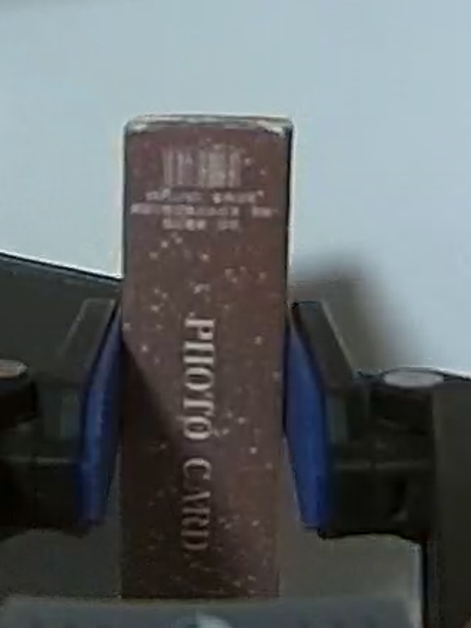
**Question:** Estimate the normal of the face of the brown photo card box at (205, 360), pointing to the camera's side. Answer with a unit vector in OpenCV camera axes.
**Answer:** x=-0.04, y=0.00, z=-1.00

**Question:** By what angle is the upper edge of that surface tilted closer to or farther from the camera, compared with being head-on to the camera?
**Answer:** 2° closer to the camera

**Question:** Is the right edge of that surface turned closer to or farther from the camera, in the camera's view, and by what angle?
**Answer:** 4° closer to the camera

